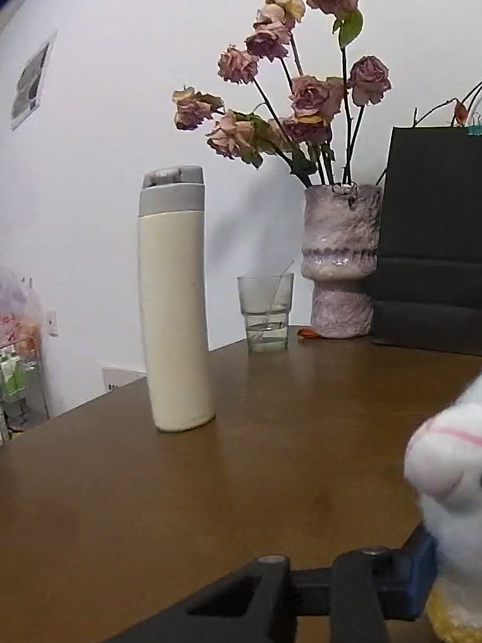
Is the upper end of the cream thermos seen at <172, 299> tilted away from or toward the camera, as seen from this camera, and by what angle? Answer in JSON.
{"direction": "toward", "degrees": 7}

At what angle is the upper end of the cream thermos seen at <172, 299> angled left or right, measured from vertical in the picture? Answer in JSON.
{"direction": "left", "degrees": 1}

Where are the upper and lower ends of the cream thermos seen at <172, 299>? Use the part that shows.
<178, 166> and <183, 431>

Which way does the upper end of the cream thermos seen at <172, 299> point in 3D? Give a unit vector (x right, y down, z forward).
(-0.04, -0.98, -0.17)

